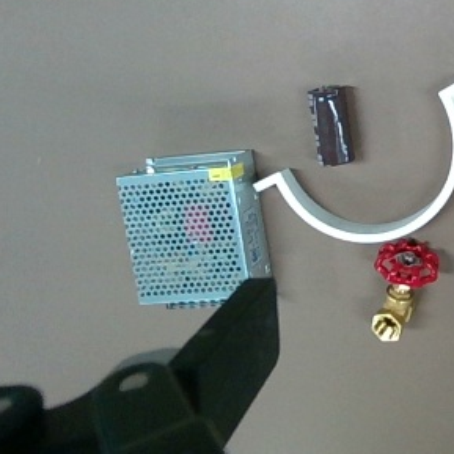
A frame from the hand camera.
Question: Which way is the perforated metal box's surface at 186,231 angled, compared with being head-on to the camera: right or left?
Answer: left

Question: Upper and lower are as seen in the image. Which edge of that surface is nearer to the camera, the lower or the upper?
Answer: upper

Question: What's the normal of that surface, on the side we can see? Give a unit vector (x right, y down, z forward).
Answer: x=-0.47, y=0.33, z=-0.82

